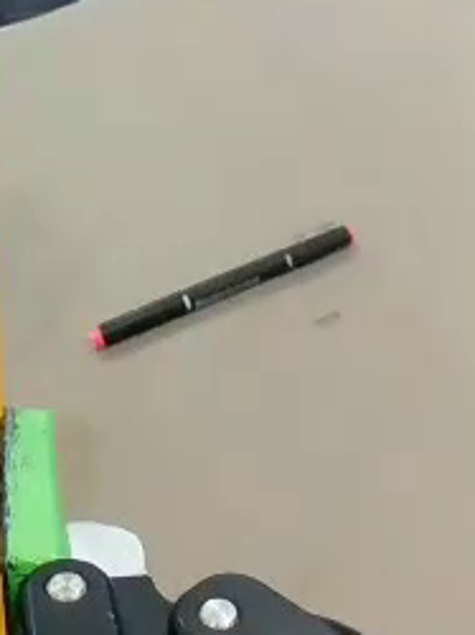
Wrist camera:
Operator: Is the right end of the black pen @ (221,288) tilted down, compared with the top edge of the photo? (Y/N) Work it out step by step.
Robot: Ends: right (351,234); left (91,340)
Result: N
